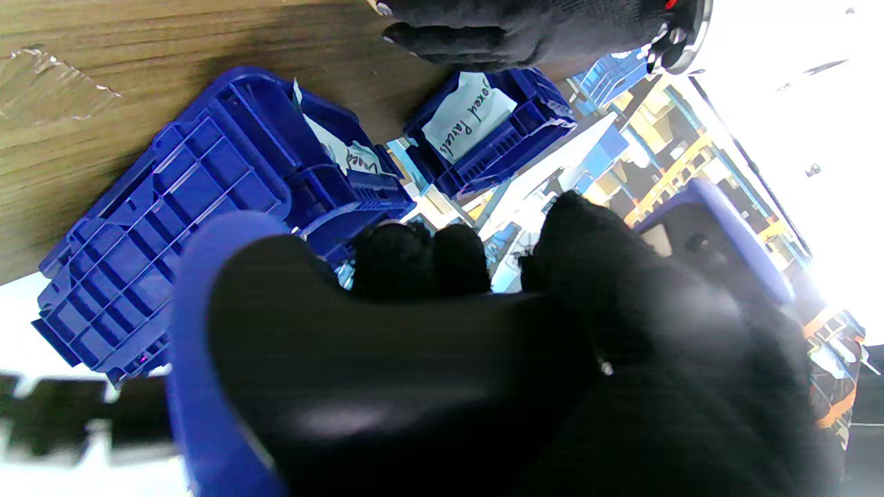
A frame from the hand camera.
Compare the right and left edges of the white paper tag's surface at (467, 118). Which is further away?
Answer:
the left edge
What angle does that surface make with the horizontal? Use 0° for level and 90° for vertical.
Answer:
80°
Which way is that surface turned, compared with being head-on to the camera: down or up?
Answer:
down
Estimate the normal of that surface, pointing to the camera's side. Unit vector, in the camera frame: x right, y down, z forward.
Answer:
(-0.41, 0.44, -0.80)
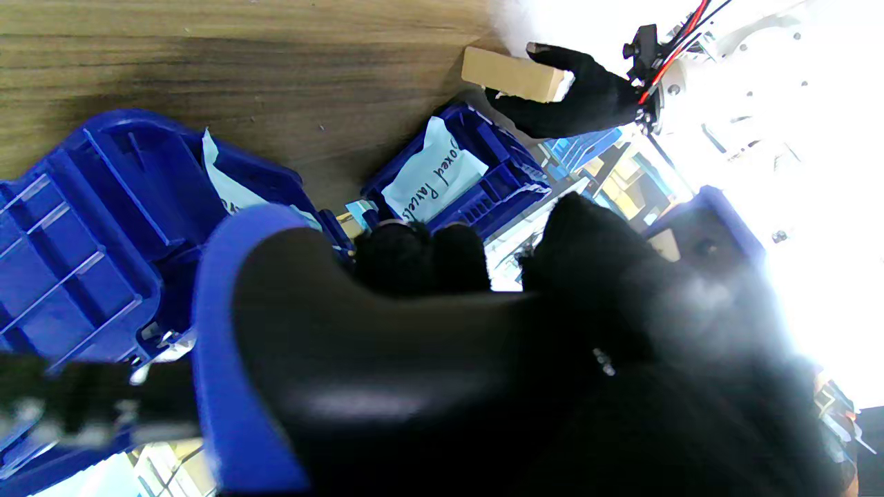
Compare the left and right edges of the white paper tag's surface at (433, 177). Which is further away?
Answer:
the left edge
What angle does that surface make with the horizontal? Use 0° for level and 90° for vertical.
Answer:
82°
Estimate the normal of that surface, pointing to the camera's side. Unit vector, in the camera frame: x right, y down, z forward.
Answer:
(-0.36, 0.28, -0.89)
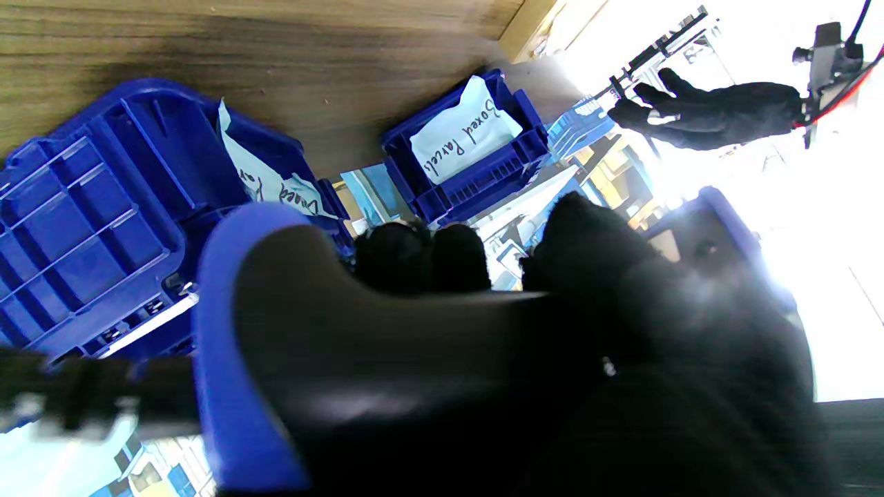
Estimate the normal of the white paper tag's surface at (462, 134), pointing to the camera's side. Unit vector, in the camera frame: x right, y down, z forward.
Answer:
(-0.11, 0.16, -0.98)
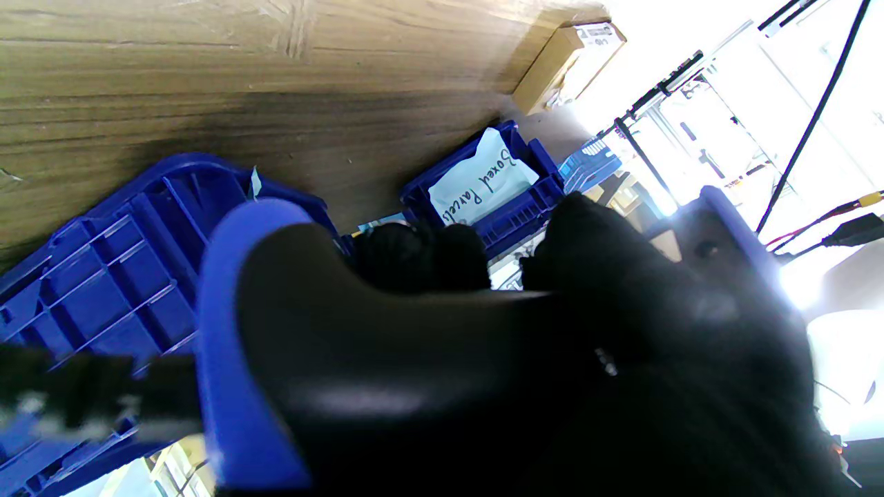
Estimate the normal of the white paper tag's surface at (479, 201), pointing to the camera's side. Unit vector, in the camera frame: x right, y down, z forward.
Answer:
(-0.11, -0.03, -0.99)
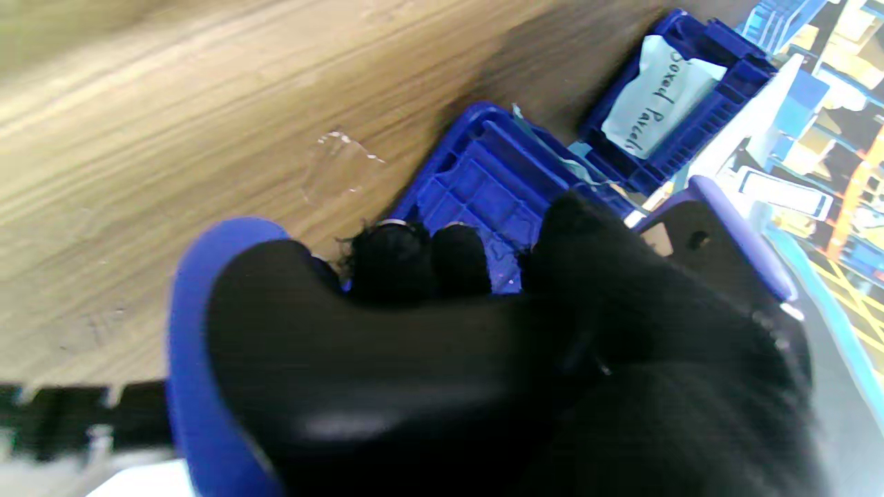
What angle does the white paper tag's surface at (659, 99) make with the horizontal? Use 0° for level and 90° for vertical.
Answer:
81°
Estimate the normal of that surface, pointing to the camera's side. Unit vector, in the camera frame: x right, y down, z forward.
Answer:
(-0.56, 0.46, -0.69)
